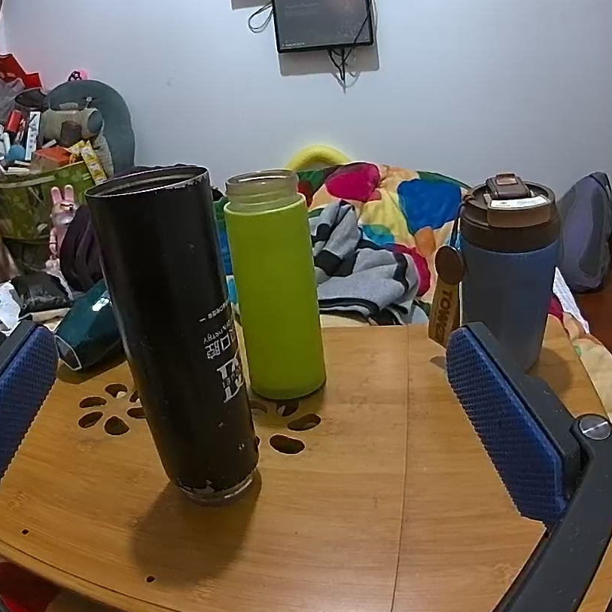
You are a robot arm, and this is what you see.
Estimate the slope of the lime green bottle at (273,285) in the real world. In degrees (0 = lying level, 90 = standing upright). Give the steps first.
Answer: Ends: upper (256,172); lower (289,398)
Axis, lower to upper (right, down, forward): x=-0.11, y=-0.89, z=-0.44
Up: x=-0.09, y=-0.88, z=-0.47
Result: 88°
